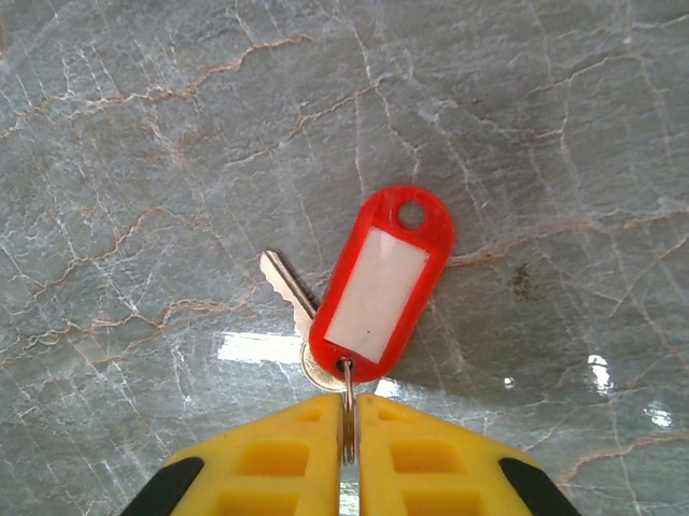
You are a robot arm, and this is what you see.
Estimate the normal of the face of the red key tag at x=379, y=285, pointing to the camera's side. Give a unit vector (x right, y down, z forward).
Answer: x=-0.20, y=0.19, z=-0.96
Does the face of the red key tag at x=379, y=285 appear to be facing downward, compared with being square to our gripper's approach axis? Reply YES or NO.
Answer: NO
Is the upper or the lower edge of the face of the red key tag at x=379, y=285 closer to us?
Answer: Upper
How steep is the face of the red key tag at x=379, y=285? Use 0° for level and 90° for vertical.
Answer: 7 degrees
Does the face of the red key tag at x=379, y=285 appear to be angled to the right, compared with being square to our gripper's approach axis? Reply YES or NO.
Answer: NO
